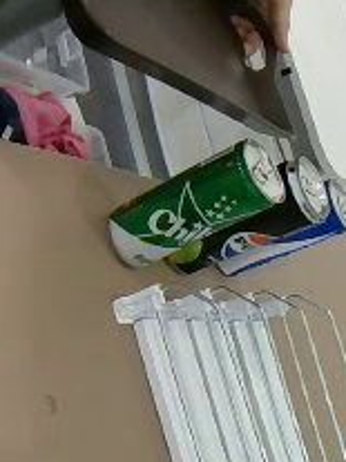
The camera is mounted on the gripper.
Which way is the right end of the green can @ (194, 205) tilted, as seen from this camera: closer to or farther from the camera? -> closer
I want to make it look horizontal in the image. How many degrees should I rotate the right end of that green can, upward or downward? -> turn it 27 degrees down
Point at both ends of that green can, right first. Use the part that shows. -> (276, 164) and (114, 247)
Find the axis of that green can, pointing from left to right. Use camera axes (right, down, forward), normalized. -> [0.75, -0.38, -0.54]
